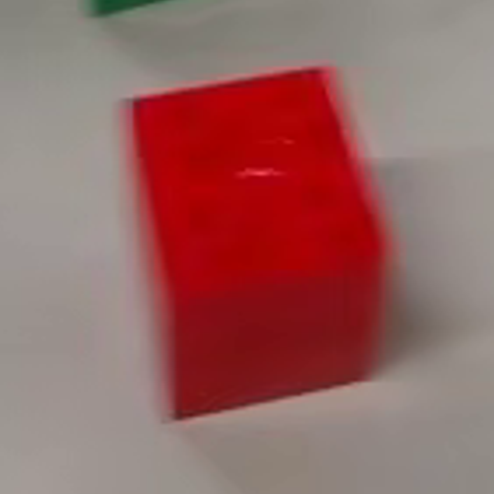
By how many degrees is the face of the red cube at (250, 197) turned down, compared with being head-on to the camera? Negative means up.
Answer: -31
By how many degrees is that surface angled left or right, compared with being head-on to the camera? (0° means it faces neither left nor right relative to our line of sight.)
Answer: left by 3 degrees
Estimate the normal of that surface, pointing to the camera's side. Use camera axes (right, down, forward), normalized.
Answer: [-0.05, -0.48, -0.87]
